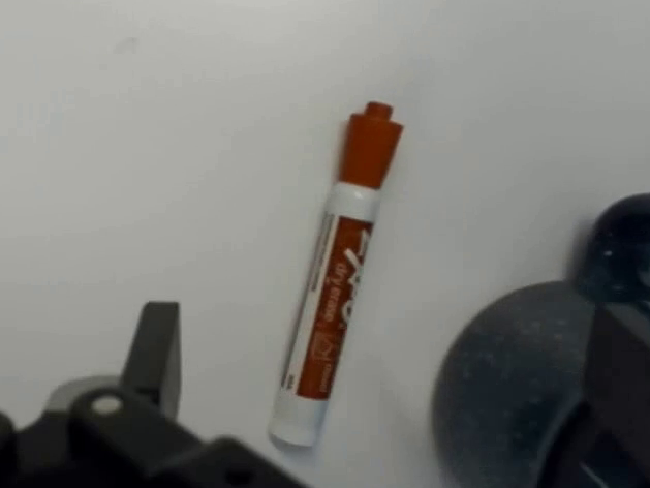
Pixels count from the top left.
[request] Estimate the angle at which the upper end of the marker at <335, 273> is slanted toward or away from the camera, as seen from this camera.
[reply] 8 degrees toward.
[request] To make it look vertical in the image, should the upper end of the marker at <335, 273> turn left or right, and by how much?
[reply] Turn it 14 degrees left.
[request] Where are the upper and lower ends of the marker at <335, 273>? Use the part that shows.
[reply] <379, 103> and <292, 444>
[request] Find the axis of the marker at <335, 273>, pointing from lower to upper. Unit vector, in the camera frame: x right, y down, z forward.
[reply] (0.24, -0.97, -0.10)
